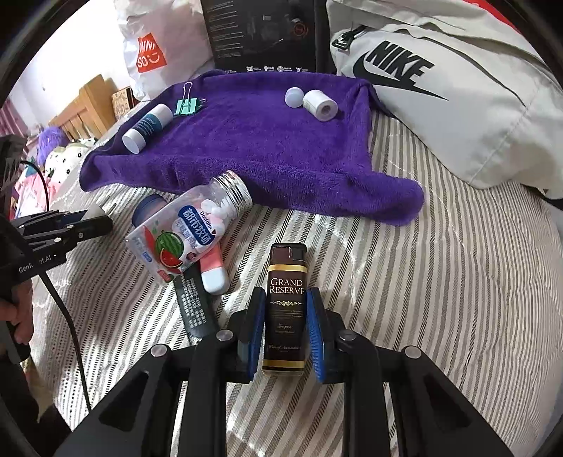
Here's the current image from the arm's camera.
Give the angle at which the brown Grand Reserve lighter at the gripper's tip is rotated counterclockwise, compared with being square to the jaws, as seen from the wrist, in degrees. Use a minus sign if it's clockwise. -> -1
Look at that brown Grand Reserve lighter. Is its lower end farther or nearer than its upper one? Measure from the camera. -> Nearer
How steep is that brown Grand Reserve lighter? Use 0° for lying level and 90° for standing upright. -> 1 degree
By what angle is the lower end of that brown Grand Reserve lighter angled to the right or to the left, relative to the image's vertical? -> To the left by 1 degree
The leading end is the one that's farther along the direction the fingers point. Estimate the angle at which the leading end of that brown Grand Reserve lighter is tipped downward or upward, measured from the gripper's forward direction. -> Upward by 47 degrees
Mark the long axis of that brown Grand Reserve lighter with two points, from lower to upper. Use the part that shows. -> 284,374 and 287,243
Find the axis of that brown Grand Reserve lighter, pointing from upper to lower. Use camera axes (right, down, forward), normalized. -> x=-0.03, y=0.85, z=-0.52
